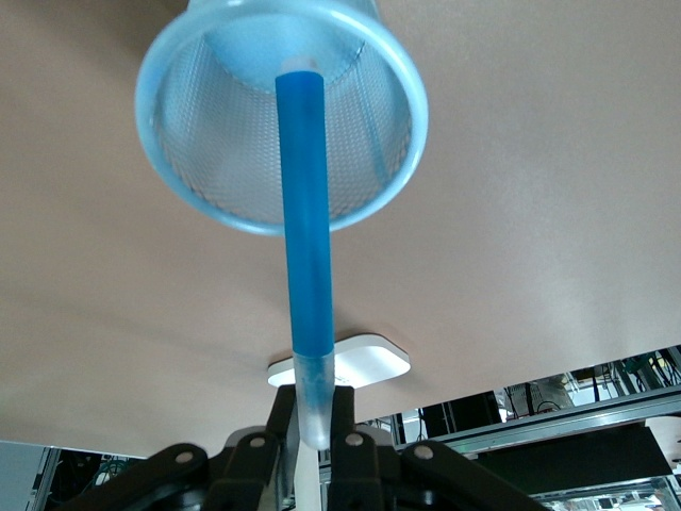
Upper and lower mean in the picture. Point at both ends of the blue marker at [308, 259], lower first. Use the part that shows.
[321, 449] and [296, 69]
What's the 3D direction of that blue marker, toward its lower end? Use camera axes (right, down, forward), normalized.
(0.04, 0.96, 0.28)
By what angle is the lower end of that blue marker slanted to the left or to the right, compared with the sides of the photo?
Right by 4 degrees.
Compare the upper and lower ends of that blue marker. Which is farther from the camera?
Lower.
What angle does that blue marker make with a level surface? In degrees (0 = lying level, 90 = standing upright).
37 degrees.
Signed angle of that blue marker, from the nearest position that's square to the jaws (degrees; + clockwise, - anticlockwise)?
-2
